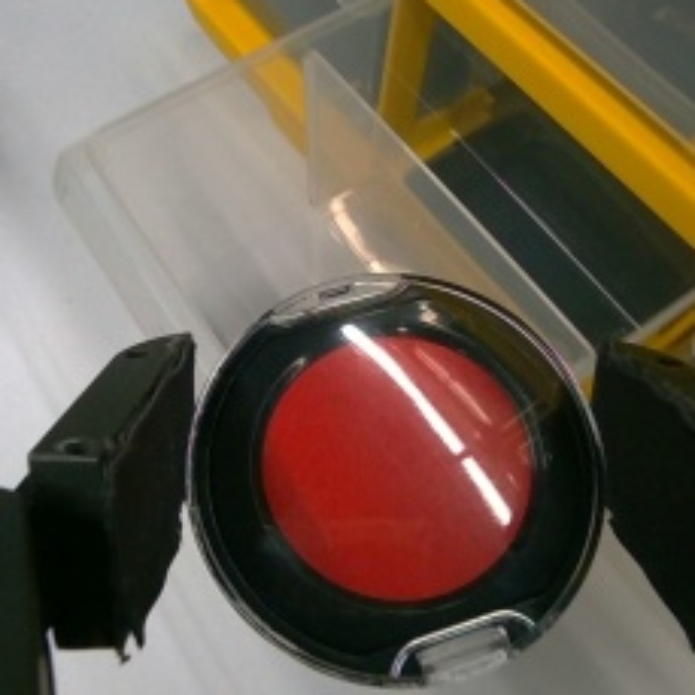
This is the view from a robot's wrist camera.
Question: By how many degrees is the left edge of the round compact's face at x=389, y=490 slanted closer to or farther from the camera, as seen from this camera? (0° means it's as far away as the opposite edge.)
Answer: 4° closer to the camera

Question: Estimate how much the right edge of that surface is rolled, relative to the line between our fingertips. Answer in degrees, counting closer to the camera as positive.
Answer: 1

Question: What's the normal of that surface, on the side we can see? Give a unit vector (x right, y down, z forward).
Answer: [0.01, -0.33, -0.94]

